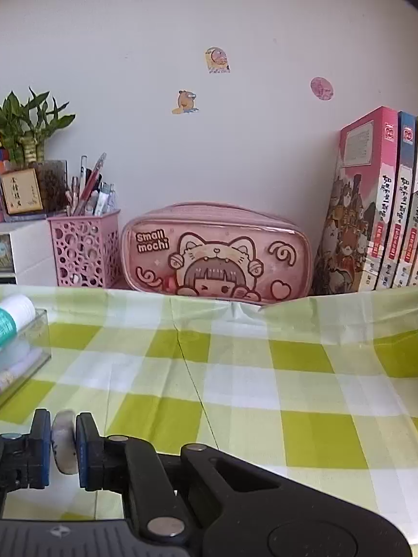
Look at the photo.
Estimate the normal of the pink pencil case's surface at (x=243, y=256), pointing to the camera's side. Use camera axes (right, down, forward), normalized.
x=0.02, y=0.23, z=-0.97
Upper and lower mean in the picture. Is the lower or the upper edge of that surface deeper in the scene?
Lower
